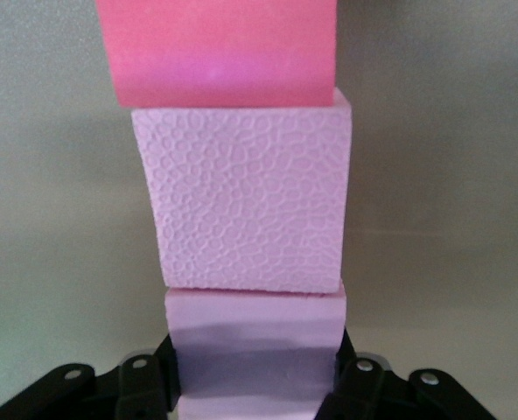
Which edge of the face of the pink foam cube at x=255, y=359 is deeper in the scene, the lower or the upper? Lower.
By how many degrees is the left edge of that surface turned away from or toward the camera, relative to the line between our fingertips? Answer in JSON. {"direction": "away", "degrees": 2}
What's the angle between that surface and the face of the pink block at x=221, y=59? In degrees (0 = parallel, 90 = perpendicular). 7°.
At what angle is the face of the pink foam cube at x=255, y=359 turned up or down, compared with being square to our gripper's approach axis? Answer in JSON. {"direction": "down", "degrees": 15}
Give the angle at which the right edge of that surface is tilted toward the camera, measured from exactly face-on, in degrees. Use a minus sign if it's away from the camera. 7
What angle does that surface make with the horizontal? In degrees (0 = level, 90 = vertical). 4°.
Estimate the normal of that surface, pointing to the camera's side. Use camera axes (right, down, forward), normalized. (-0.10, 0.34, -0.94)
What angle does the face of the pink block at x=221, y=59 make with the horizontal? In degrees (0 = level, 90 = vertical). 4°.
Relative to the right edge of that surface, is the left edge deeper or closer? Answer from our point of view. Deeper.
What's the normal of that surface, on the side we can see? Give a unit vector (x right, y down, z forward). (-0.12, 0.45, -0.88)
